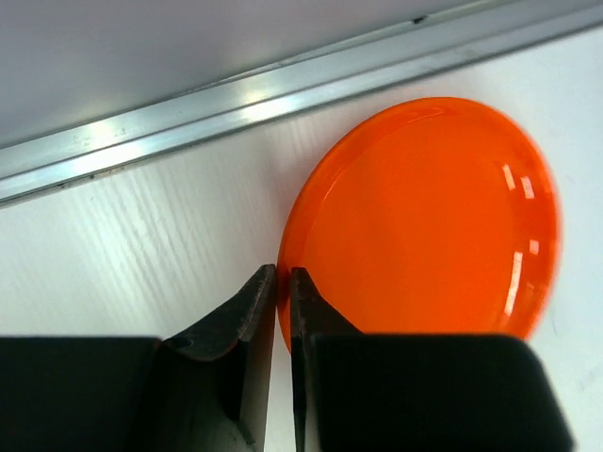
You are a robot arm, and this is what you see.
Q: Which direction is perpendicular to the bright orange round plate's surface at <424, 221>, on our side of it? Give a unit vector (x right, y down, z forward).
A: x=0.17, y=0.15, z=-0.97
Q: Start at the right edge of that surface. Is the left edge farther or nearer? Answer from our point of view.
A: nearer
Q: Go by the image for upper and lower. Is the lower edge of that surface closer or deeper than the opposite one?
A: deeper
